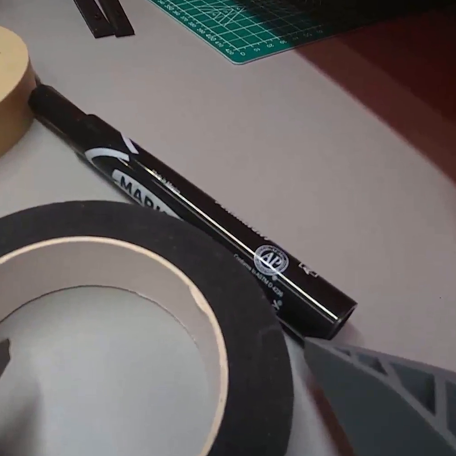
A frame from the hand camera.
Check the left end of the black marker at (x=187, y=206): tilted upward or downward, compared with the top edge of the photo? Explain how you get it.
Ends: left (x=30, y=94); right (x=346, y=321)
Result: upward
